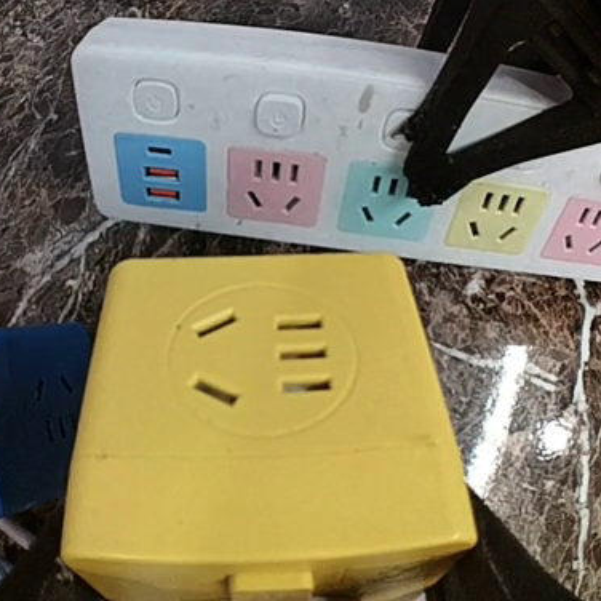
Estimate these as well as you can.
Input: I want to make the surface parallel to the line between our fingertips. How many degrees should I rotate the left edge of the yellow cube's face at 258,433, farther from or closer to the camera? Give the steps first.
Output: Normal (right, down, forward): (0.04, -0.69, -0.73)
Line between the fingertips: (1.00, -0.02, 0.04)
Result: Turn it 2° farther from the camera
